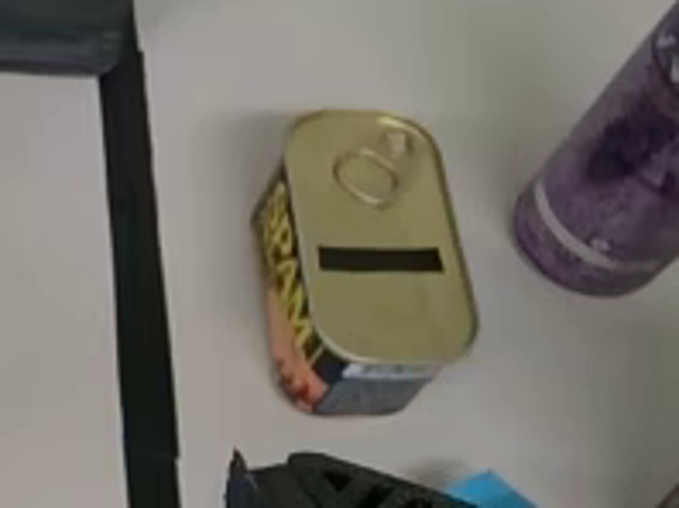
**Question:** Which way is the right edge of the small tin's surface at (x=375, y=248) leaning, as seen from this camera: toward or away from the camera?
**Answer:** Away.

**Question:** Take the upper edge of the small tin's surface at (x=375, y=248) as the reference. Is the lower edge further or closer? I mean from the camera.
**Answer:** Closer.

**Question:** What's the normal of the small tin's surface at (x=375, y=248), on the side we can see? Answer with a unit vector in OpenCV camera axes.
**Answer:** [0.31, -0.52, -0.80]

